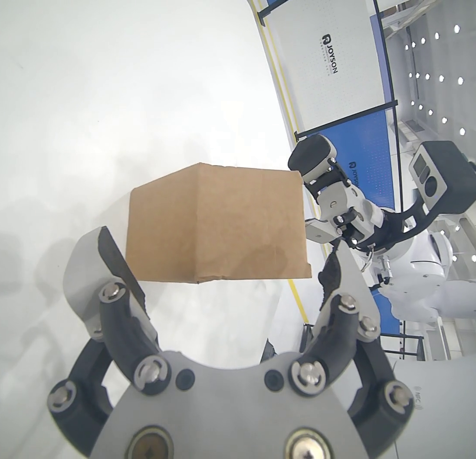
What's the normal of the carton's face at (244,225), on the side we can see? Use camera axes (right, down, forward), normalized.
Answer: [0.22, -0.17, -0.96]
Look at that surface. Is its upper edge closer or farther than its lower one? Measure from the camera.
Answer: Farther.
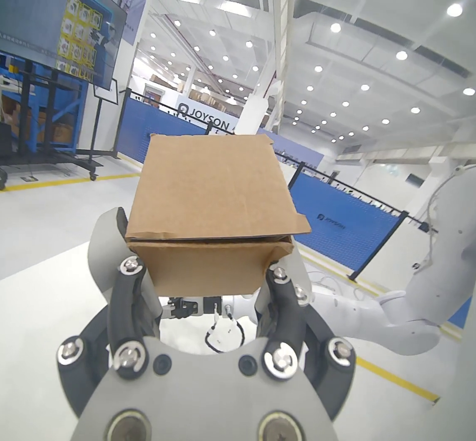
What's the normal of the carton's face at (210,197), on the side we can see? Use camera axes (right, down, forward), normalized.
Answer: [0.18, -0.58, -0.80]
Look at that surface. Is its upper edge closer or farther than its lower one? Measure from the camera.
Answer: Farther.
